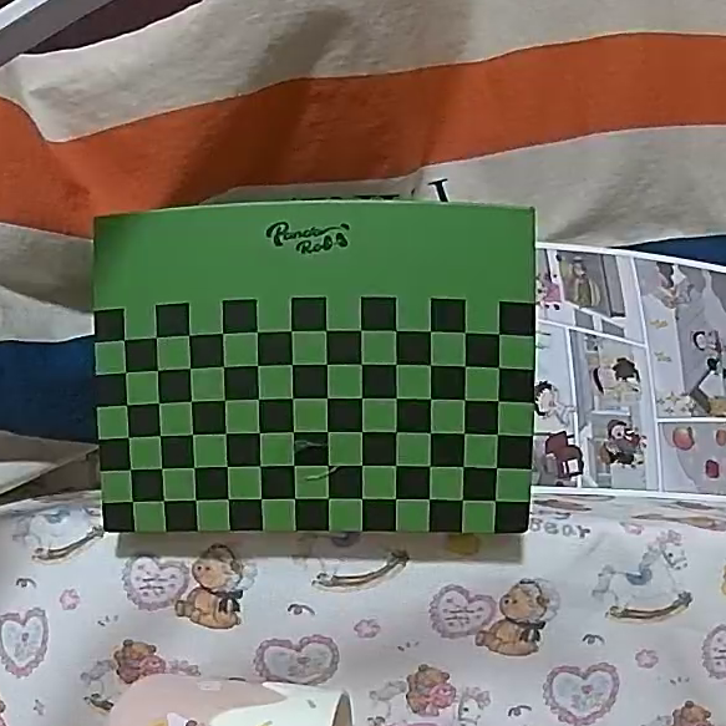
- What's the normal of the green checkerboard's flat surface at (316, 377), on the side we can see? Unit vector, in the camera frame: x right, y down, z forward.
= x=0.01, y=0.00, z=-1.00
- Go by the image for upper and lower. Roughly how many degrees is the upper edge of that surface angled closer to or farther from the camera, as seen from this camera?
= 1° closer to the camera.
